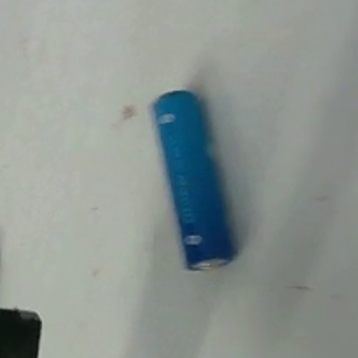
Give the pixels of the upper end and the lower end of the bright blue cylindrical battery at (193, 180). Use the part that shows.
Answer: (173, 91) and (212, 268)
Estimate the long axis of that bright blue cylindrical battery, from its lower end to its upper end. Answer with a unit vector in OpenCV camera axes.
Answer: [-0.21, -0.91, 0.35]
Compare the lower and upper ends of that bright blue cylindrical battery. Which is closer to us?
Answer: lower
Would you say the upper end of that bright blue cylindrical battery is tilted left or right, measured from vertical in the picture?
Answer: left
